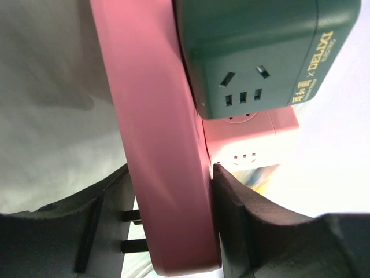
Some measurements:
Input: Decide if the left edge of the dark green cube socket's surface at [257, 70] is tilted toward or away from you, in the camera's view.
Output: Toward.
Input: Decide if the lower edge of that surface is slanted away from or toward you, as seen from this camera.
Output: Away.
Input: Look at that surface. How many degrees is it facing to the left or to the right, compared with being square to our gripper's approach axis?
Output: Right by 6 degrees.
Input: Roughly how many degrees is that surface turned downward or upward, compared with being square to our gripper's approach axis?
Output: Down by 12 degrees.
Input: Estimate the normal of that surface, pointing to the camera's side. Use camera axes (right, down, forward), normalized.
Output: [0.08, 0.88, -0.47]
